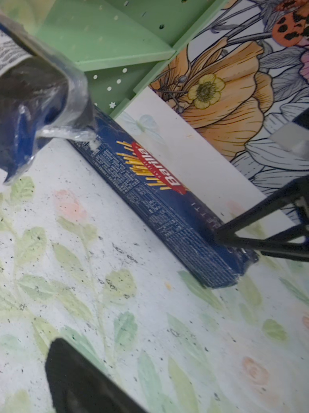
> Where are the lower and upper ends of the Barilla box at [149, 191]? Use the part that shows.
[233, 285] and [85, 119]
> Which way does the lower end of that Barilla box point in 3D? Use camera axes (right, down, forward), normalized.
x=0.57, y=0.82, z=-0.02
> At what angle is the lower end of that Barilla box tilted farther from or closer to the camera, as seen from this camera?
3° closer to the camera
